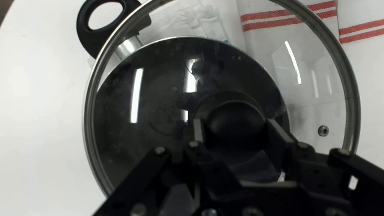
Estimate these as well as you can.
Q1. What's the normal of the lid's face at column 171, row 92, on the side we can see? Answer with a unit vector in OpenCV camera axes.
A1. x=0.02, y=0.06, z=-1.00

